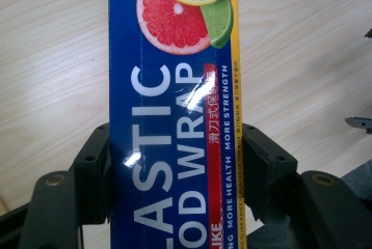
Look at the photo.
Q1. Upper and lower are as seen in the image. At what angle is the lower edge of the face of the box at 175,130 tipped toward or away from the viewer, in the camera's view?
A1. toward the viewer by 2°

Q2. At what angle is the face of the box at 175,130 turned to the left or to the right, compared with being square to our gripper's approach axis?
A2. to the right by 3°

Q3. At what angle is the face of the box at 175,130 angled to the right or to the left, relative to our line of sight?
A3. to the right by 9°

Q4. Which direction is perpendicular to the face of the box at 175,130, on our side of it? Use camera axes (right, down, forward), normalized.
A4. [0.20, -0.07, -0.98]

